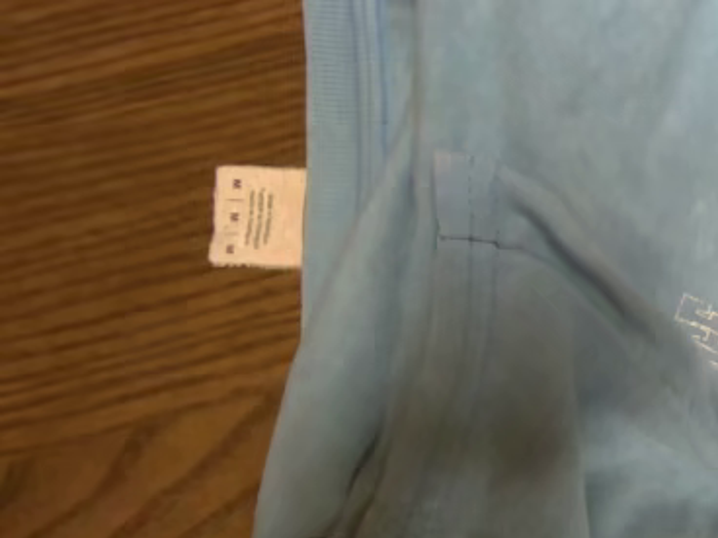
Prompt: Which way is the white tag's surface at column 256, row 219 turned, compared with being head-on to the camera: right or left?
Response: Left

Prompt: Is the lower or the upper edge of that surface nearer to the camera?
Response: Lower

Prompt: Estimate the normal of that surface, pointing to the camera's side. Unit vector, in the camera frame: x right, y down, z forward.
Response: [-0.33, -0.15, -0.93]

